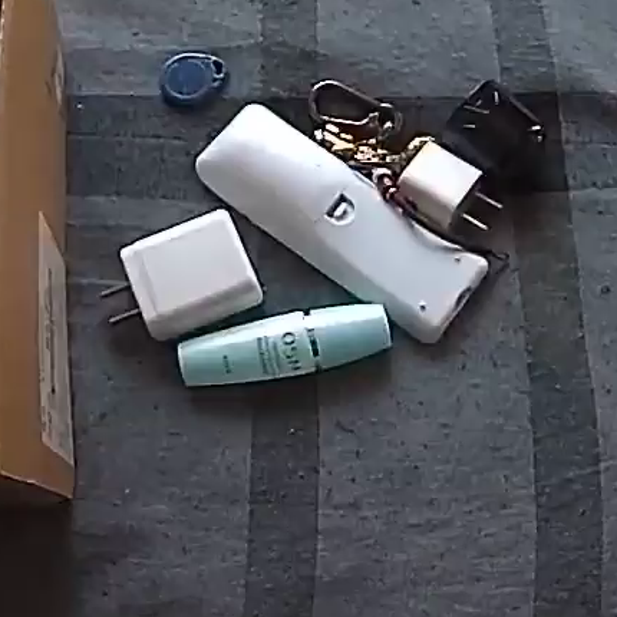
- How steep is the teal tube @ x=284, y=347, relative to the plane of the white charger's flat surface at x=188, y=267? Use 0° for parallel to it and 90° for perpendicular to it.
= 0 deg
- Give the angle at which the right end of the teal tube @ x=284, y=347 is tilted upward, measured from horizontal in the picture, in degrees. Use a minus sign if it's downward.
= 11
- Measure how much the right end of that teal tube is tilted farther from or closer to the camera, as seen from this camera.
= 0 deg
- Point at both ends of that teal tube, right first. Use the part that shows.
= x=390, y=324 and x=178, y=366
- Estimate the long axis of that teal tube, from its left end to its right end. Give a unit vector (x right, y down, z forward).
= (0.98, -0.21, 0.03)
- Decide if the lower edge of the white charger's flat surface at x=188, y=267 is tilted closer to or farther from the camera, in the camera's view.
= closer to the camera
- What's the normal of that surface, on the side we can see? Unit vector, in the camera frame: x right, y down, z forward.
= (-0.03, -0.26, -0.97)
